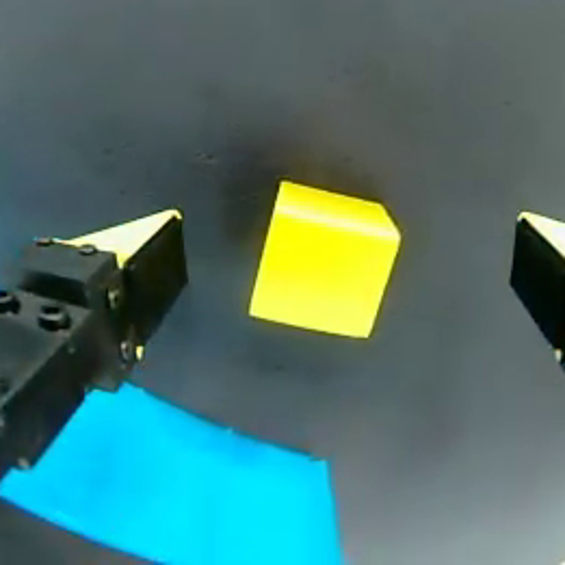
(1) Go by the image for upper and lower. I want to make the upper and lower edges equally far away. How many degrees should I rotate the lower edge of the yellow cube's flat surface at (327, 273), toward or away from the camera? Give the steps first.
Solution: Normal (right, down, forward): (-0.04, 0.43, -0.90)
Result: turn it 24 deg toward the camera
